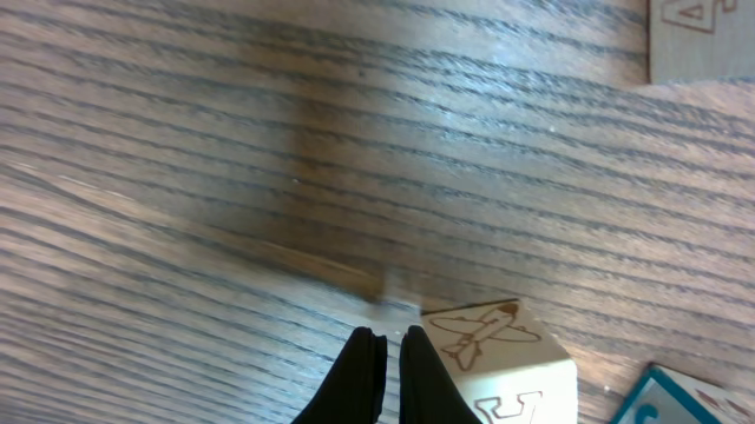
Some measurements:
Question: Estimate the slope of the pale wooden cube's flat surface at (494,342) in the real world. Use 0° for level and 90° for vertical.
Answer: 86 degrees

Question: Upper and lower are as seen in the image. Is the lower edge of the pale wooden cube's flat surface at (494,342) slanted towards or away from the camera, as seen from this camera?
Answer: towards the camera

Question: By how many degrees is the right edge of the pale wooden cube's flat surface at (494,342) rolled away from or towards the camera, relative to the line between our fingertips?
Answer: 4 degrees towards the camera

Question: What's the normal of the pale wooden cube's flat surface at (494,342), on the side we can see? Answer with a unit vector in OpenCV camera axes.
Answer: (-0.07, -0.94, -0.32)

